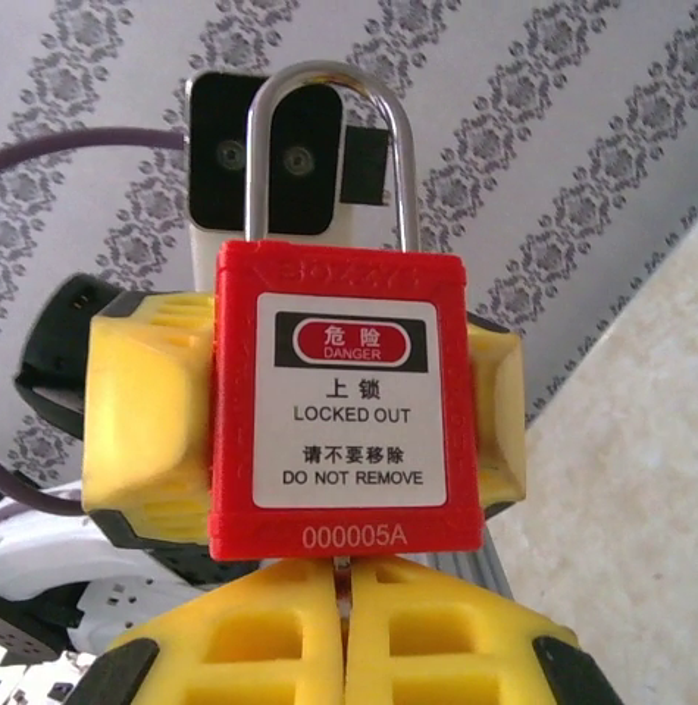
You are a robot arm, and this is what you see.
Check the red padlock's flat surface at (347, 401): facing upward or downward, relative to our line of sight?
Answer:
Upward
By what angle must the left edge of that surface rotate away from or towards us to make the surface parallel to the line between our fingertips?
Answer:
Turn it away from us by 9 degrees
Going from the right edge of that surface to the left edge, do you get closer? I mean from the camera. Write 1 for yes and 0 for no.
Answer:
1
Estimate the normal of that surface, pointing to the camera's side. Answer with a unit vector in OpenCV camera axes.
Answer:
[0.19, -0.23, -0.95]
